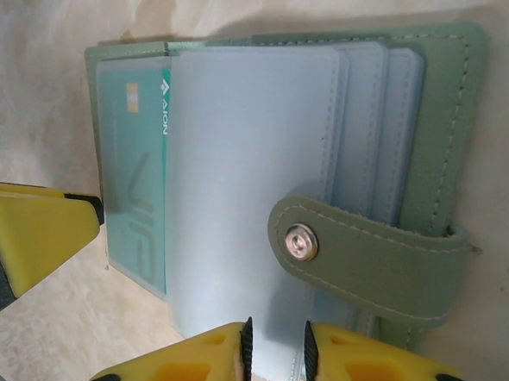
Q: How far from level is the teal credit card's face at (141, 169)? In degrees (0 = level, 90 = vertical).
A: 2°
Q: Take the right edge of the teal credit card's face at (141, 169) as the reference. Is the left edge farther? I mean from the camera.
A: Yep
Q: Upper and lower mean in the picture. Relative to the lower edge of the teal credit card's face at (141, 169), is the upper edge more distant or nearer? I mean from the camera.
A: Nearer
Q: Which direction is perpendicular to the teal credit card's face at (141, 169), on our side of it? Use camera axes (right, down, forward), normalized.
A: x=-0.67, y=0.12, z=-0.73
